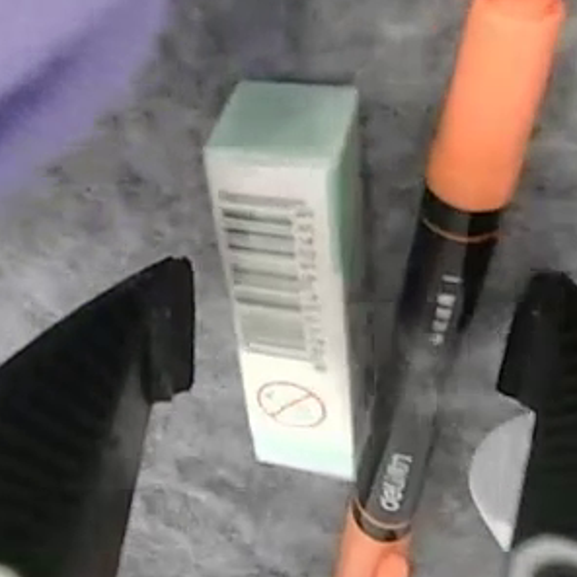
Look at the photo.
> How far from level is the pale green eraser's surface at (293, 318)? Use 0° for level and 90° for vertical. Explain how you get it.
Normal (right, down, forward): [-0.19, 0.67, -0.72]
Up: [-0.19, 0.68, -0.71]
Result: 0 degrees.
